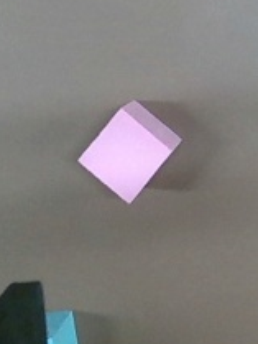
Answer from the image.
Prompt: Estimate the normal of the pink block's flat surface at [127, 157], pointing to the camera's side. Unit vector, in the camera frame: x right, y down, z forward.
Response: x=-0.26, y=0.22, z=-0.94

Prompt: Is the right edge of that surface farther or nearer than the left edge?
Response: nearer

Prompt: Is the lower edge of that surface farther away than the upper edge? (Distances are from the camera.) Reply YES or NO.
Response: YES

